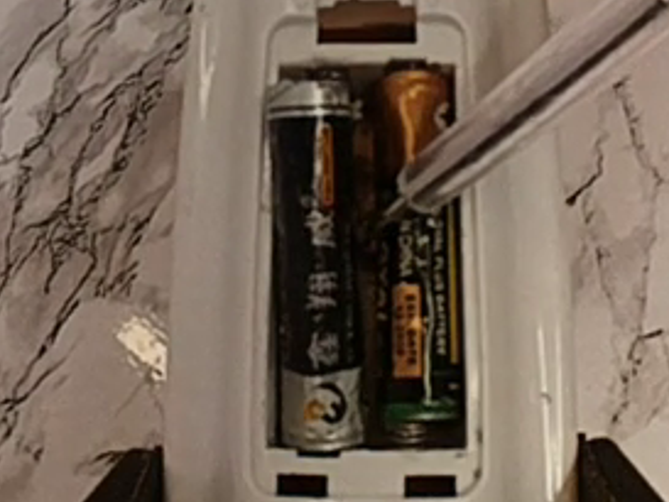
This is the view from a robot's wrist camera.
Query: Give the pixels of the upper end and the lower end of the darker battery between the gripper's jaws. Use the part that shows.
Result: [308, 72] and [321, 452]
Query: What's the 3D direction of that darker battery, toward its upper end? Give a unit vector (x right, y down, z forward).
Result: (-0.04, -0.98, 0.17)
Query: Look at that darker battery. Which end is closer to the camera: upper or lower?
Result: the lower end
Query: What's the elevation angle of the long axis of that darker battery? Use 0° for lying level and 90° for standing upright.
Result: 13 degrees
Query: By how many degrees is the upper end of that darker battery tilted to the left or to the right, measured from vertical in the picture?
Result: 2 degrees to the left
